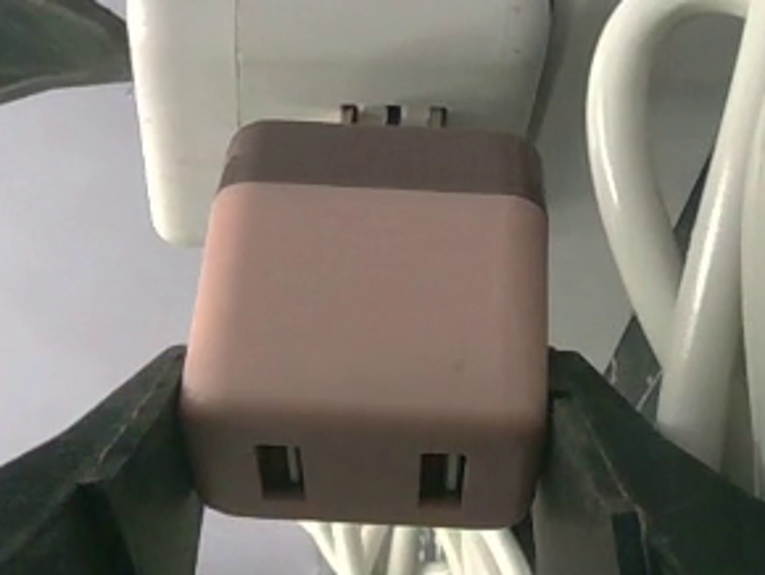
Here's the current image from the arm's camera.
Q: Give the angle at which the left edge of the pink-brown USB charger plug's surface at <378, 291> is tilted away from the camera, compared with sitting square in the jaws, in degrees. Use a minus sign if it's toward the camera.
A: -2
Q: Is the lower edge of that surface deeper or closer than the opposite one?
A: closer
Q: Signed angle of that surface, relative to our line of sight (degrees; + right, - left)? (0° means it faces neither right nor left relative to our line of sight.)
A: 0
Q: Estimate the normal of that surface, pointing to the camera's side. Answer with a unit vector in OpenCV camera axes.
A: (0.00, -0.56, -0.83)
